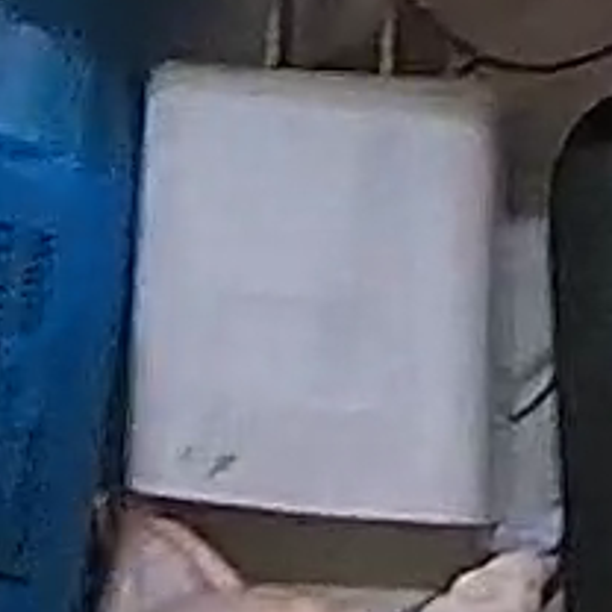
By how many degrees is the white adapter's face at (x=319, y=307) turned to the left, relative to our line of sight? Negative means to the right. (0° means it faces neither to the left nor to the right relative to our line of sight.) 14
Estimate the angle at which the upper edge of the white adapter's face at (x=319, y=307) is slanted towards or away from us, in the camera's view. away by 2°
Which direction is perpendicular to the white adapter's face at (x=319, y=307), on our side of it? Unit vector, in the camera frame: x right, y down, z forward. [-0.25, -0.04, -0.97]
